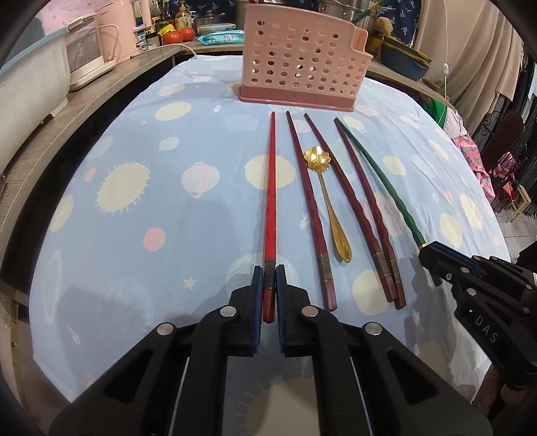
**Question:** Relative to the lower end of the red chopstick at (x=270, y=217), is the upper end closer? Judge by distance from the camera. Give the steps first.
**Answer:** Ends: upper (x=272, y=111); lower (x=268, y=323)
Axis, lower to upper (right, down, forward): [0.02, -0.82, 0.57]
Result: Nope

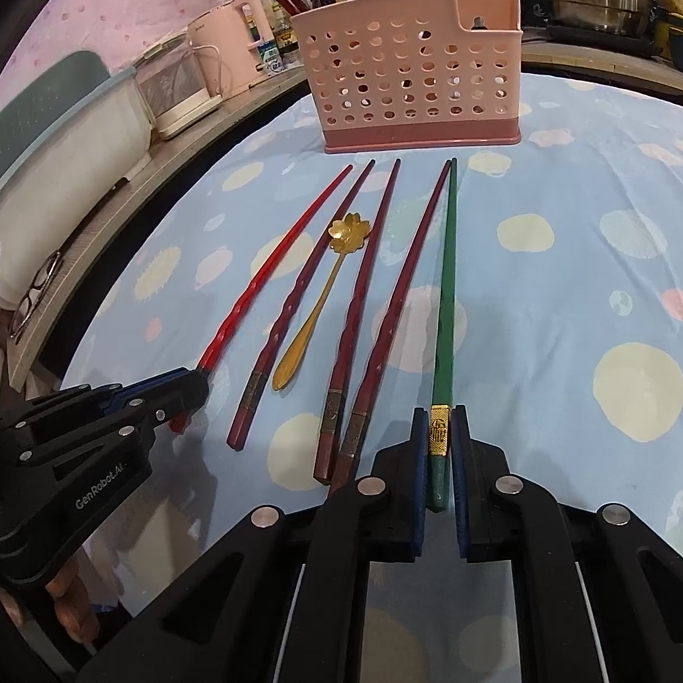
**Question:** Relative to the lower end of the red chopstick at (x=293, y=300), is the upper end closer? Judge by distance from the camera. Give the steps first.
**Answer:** Ends: upper (x=373, y=160); lower (x=233, y=449)
Axis, lower to upper (right, down, forward): [0.31, -0.84, 0.45]
Result: Nope

